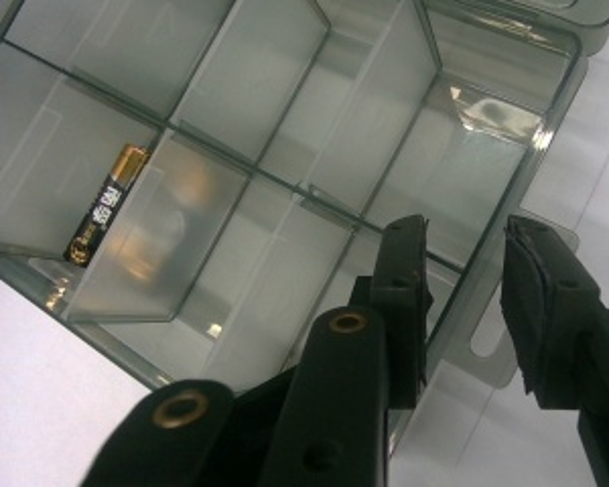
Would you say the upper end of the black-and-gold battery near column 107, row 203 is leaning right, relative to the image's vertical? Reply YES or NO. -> YES
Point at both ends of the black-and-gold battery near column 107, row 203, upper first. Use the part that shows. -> column 138, row 146 and column 73, row 264
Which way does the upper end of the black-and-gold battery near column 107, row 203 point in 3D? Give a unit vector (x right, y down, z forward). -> x=0.44, y=-0.90, z=-0.04
